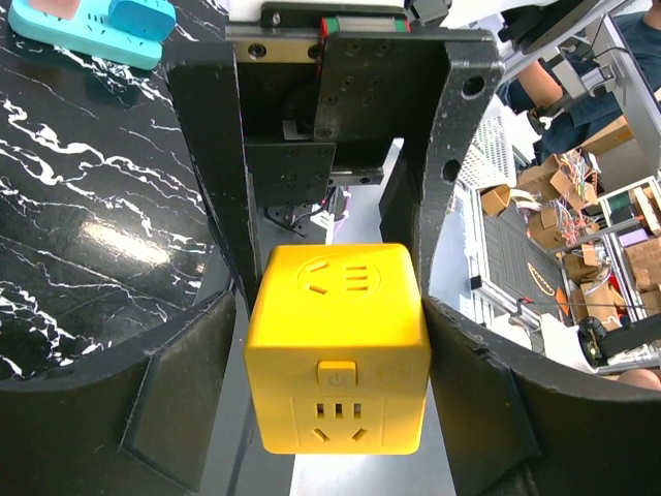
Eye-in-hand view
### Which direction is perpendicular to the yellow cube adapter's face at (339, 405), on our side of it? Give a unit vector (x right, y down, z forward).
(-0.01, 0.49, -0.87)

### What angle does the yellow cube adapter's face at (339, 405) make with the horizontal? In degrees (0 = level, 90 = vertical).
66 deg.

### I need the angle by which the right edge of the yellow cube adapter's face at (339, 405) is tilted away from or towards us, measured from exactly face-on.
0 deg.

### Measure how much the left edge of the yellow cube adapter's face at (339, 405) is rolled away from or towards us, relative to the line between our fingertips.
0 deg.

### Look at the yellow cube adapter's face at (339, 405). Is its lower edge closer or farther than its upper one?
Farther.

